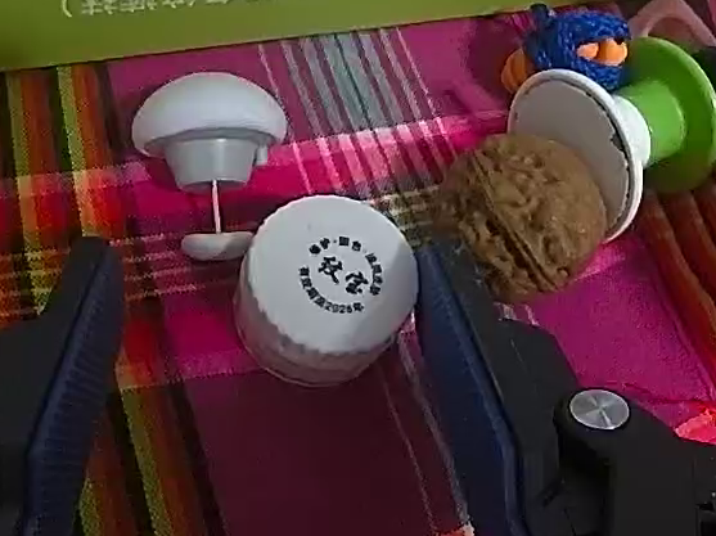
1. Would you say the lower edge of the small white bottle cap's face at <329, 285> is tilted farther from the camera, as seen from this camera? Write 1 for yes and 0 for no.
0
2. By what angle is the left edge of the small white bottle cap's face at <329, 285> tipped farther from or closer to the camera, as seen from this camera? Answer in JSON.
{"direction": "closer", "degrees": 14}
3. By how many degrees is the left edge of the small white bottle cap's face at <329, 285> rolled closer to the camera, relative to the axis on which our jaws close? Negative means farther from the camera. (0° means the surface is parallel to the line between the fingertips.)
9
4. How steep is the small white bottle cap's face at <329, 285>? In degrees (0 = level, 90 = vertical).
7 degrees
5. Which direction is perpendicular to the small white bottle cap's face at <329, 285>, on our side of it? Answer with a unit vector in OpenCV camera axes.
x=0.27, y=-0.29, z=-0.92
